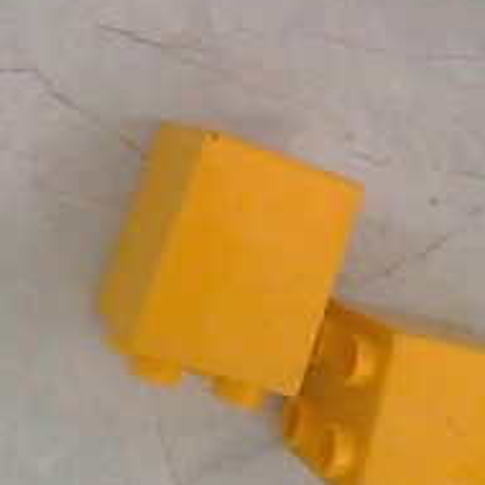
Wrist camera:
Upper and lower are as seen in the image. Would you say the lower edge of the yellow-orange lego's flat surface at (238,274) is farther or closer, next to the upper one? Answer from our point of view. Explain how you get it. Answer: Normal (right, down, forward): x=0.28, y=0.19, z=-0.94
Result: Farther
